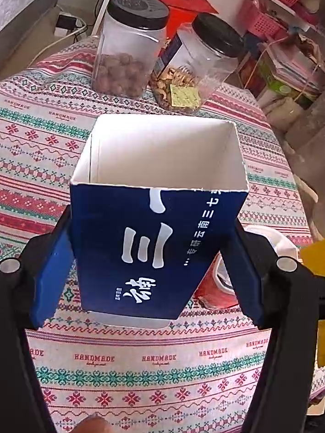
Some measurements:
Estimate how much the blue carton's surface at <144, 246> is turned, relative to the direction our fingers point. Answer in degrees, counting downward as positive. 14
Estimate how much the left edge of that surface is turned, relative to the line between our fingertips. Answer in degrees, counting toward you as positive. -1
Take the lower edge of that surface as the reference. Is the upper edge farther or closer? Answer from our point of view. closer
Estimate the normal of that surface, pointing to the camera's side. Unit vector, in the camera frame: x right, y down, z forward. x=0.03, y=0.70, z=-0.71
